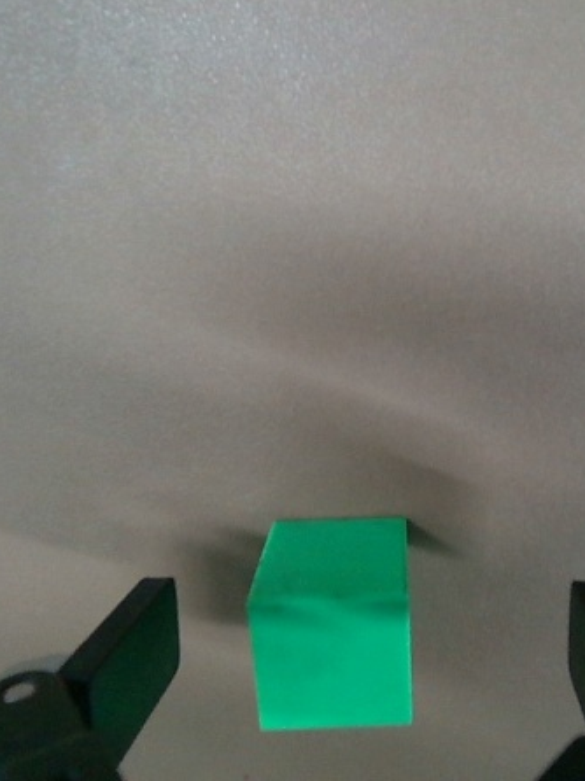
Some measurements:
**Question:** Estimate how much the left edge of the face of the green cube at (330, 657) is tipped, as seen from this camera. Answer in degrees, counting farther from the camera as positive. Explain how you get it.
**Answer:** Normal (right, down, forward): [-0.15, 0.23, -0.96]
Result: 6

